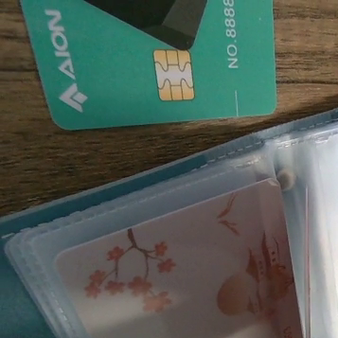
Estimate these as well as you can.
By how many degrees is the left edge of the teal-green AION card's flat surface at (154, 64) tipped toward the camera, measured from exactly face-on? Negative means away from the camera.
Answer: 14
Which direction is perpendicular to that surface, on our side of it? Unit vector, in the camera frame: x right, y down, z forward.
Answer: (0.27, 0.18, -0.95)
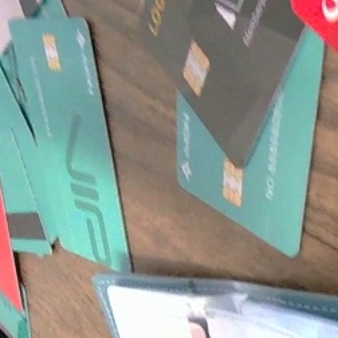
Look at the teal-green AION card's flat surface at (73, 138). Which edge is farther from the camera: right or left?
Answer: left
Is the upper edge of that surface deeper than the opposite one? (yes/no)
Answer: no
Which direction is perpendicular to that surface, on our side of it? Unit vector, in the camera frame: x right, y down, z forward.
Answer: (-0.86, 0.15, -0.50)
